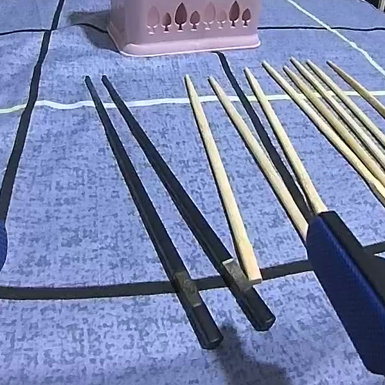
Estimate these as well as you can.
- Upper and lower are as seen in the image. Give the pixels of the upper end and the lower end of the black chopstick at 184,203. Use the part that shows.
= 102,76 and 269,328
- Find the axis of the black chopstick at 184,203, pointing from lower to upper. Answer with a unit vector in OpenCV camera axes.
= x=-0.44, y=-0.64, z=0.63
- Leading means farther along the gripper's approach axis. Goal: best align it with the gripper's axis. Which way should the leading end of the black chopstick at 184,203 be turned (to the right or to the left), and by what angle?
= Turn it 23° to the right.
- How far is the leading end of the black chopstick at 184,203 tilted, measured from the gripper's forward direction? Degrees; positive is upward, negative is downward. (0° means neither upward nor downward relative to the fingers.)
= 16
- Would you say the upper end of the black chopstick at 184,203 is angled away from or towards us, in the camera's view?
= Away from us.
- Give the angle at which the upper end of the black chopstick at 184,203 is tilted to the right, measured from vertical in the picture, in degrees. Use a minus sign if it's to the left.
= -33
